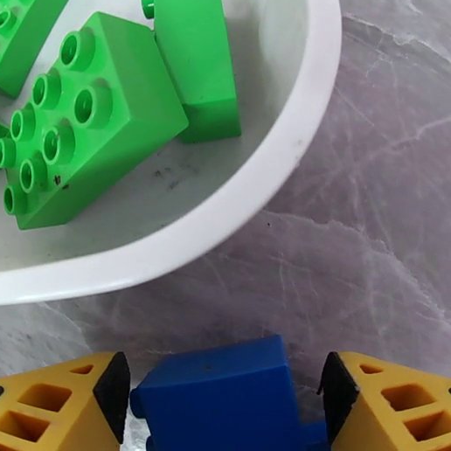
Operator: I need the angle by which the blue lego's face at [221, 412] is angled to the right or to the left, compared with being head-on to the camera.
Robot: to the left by 5°
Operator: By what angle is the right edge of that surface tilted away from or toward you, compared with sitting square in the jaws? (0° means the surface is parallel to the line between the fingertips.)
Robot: toward me by 4°
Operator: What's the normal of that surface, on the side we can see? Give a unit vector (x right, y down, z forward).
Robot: (-0.07, -0.05, -1.00)
